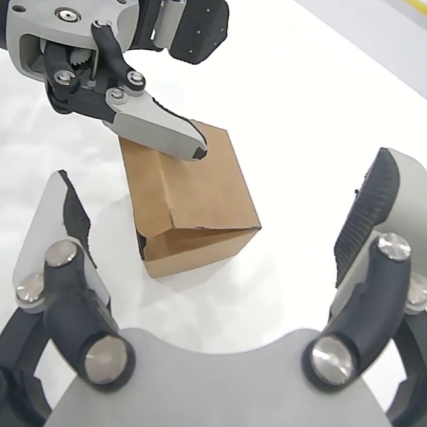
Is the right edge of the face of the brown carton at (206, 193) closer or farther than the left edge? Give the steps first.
Normal (right, down, forward): [0.67, -0.35, -0.65]
Result: farther
